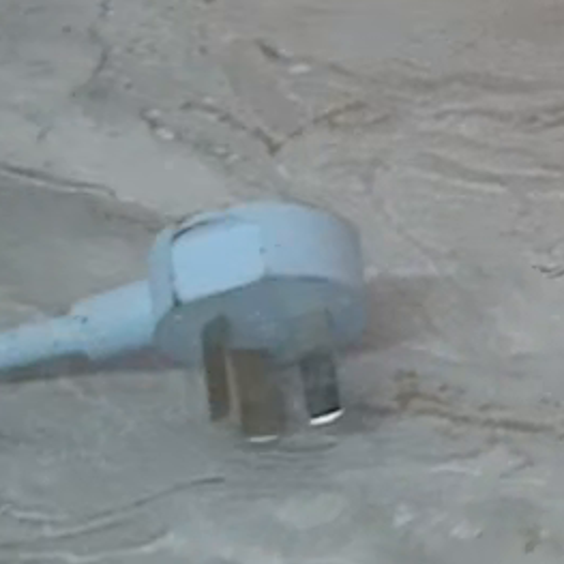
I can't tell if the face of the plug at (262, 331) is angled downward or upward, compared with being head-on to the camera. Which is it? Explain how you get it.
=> Normal (right, down, forward): [-0.13, 0.50, -0.86]
Result: downward
